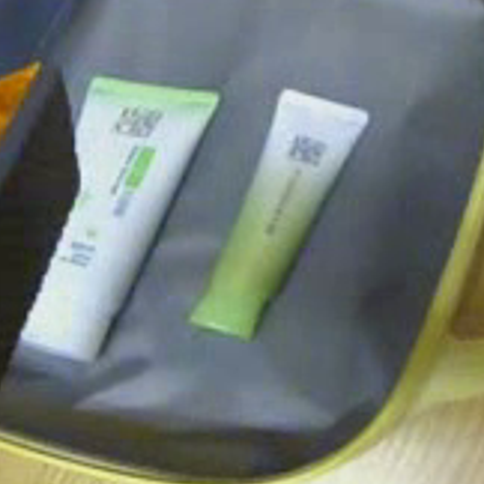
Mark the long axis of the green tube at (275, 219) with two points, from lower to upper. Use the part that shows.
(217, 335) and (330, 100)
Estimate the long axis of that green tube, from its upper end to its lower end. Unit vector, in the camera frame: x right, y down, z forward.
x=-0.37, y=0.92, z=-0.08
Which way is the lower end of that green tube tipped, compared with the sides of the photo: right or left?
left
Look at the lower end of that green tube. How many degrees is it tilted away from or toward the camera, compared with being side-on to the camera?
7° toward the camera
